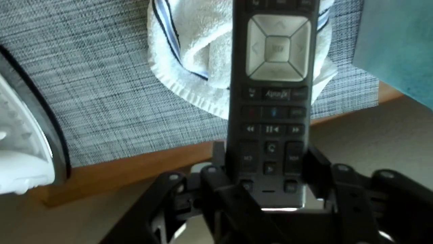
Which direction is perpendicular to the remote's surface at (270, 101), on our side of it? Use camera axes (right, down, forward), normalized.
(-0.01, 0.16, -0.99)
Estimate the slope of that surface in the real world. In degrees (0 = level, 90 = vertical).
21 deg.
